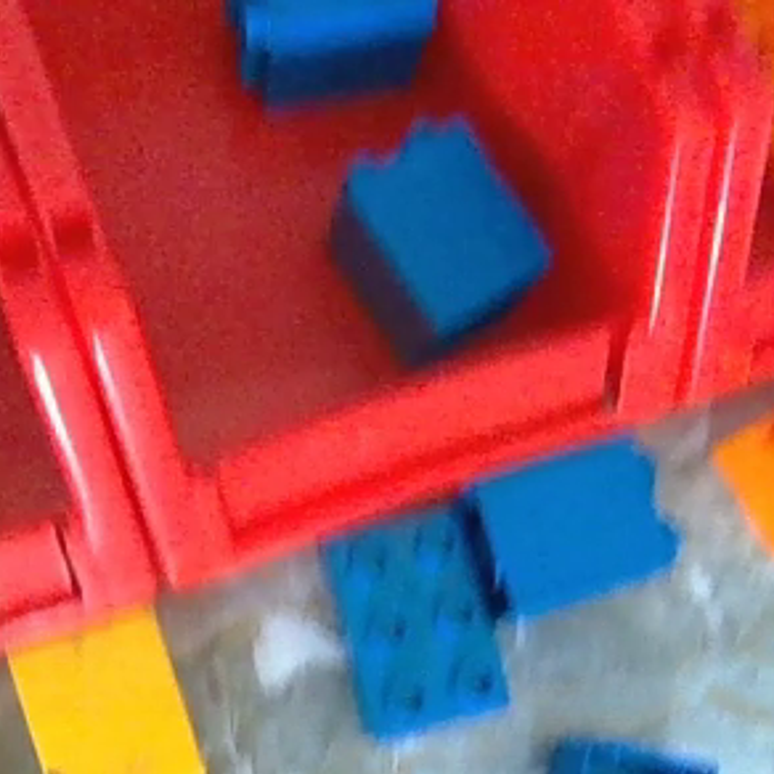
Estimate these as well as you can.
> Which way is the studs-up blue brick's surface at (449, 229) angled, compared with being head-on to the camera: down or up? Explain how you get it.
Normal (right, down, forward): (0.17, -0.30, -0.94)
Result: up
